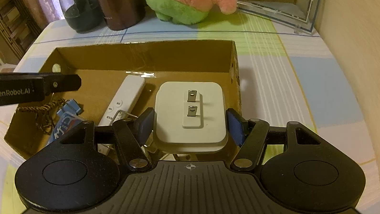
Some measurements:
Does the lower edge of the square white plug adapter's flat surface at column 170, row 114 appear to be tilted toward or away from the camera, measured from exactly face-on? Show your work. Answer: Normal (right, down, forward): [-0.02, -0.49, -0.87]
Result: Toward.
